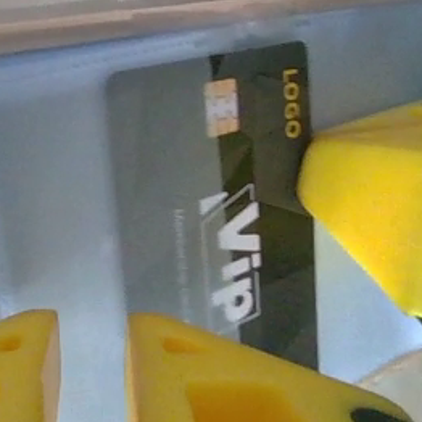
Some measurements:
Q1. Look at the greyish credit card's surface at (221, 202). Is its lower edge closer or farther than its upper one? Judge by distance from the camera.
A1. Farther

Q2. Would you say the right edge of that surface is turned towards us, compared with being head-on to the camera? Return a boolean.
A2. False

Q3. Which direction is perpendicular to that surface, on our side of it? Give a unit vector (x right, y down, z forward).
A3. [0.64, 0.20, -0.74]

